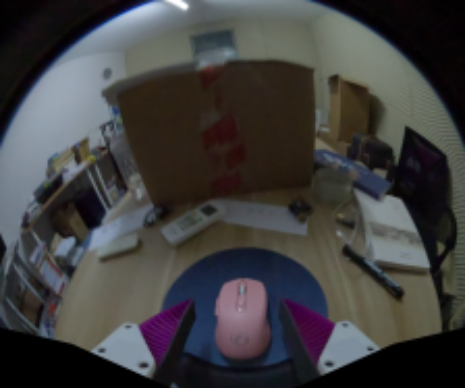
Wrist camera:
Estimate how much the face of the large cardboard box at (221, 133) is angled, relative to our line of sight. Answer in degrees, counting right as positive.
2
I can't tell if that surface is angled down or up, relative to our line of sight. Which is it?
Down.
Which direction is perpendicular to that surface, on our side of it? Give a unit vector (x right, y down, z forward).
x=0.09, y=0.51, z=-0.86
